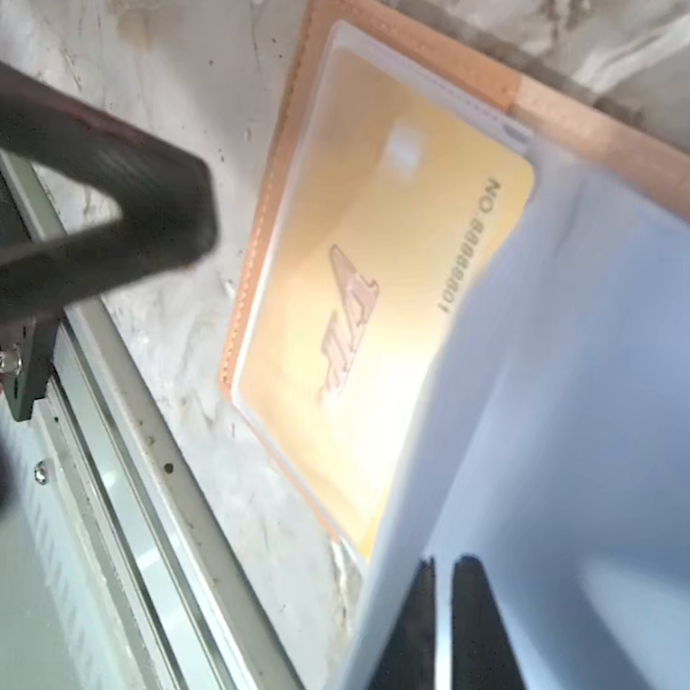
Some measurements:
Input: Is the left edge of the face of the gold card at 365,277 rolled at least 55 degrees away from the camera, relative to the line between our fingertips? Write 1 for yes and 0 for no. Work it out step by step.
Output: Normal (right, down, forward): [-0.78, 0.11, -0.62]
Line between the fingertips: [0.99, 0.01, -0.15]
Result: 0
